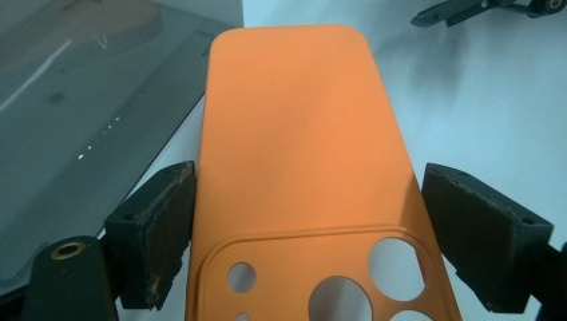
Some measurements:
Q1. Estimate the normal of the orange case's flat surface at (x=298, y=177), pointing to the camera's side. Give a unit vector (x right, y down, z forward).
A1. (-0.01, -0.48, -0.87)

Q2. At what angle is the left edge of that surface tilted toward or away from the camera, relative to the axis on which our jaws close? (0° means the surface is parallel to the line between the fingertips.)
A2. 0 degrees

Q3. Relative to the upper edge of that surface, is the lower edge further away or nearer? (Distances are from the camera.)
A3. nearer

